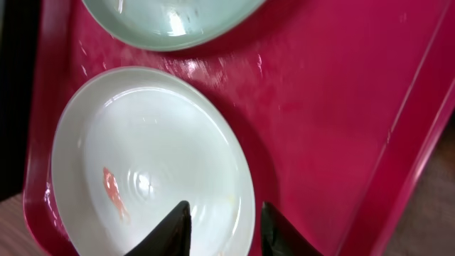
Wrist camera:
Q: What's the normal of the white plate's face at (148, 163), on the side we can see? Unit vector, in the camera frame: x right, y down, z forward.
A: [-0.34, 0.11, -0.94]
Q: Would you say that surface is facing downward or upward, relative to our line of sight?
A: Downward.
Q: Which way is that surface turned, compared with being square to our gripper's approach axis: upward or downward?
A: Upward.
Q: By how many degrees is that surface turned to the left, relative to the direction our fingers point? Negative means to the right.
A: 21
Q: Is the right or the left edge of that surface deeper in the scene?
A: The left edge.
